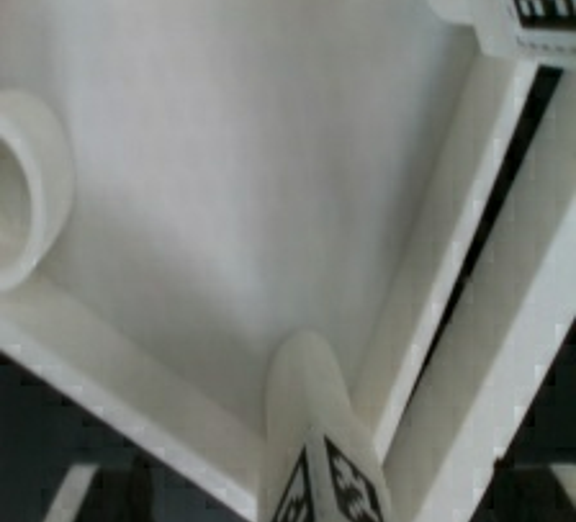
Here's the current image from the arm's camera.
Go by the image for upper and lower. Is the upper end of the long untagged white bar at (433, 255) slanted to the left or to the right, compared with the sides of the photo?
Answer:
Right.
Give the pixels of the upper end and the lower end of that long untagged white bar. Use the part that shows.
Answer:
(511, 46) and (365, 439)
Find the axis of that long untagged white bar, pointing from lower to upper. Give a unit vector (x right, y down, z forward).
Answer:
(0.48, -0.85, -0.20)
